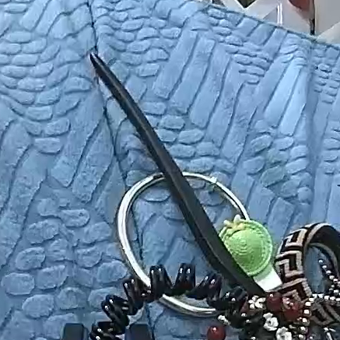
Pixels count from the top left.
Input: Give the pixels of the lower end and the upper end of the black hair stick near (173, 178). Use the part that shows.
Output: (247, 305) and (95, 54)
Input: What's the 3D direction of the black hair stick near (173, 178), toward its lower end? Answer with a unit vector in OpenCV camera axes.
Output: x=0.47, y=0.78, z=-0.42
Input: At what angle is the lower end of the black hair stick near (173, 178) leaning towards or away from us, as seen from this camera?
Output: Towards us by 26°.
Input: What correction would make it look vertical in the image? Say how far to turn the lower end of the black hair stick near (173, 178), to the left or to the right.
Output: Turn it to the left by 31°.
